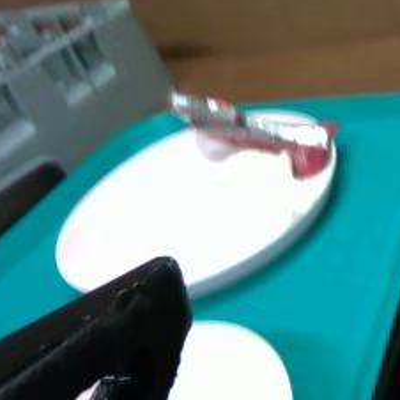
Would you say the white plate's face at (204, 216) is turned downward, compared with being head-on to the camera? No.
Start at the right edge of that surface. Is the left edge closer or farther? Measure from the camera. Farther.
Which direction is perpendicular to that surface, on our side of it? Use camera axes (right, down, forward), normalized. (-0.35, -0.78, -0.52)
